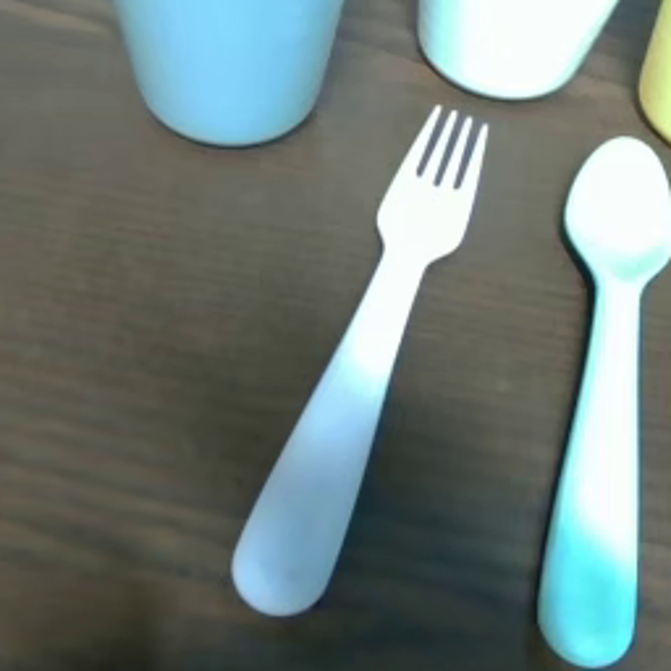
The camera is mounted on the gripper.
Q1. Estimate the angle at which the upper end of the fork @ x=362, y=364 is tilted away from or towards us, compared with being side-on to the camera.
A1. 36 degrees away

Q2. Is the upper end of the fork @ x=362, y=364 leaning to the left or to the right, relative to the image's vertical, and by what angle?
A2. 22 degrees right

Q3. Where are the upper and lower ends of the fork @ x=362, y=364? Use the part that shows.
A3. x=463, y=116 and x=262, y=612

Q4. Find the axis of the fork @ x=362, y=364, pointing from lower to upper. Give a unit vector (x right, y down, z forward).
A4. (0.33, -0.76, 0.55)

